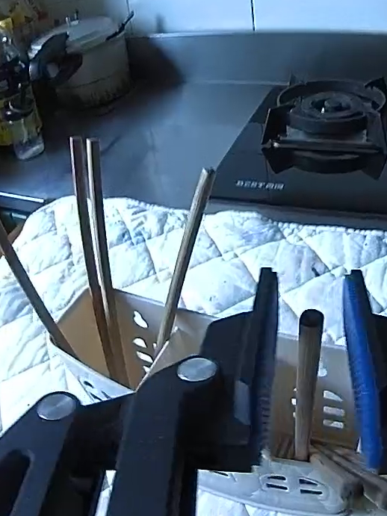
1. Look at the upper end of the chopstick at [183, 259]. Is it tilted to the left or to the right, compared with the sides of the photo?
right
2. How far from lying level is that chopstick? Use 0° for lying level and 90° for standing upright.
63°
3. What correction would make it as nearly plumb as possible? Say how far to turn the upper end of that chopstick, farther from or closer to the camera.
turn it 5° closer to the camera
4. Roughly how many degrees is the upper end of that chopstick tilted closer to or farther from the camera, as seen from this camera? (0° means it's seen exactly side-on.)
32° closer
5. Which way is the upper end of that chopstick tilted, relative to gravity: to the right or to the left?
right
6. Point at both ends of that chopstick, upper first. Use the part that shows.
[209, 167] and [159, 352]
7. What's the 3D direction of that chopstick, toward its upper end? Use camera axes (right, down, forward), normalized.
[0.24, -0.83, -0.50]
